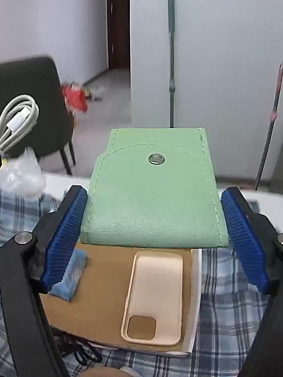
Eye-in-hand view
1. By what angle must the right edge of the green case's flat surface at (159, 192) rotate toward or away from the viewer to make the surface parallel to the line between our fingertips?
0 degrees
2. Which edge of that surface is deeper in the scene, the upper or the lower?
Upper
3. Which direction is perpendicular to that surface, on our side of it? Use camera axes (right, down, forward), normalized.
(-0.02, -0.66, -0.75)
